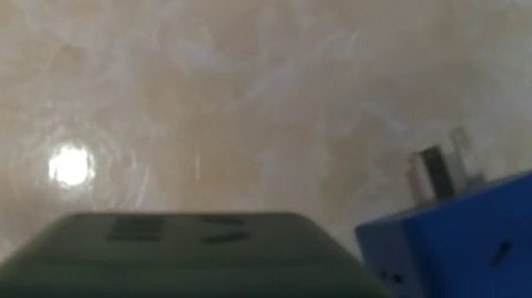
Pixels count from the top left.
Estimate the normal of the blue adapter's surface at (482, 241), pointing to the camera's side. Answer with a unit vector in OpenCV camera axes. [0.05, -0.21, -0.98]
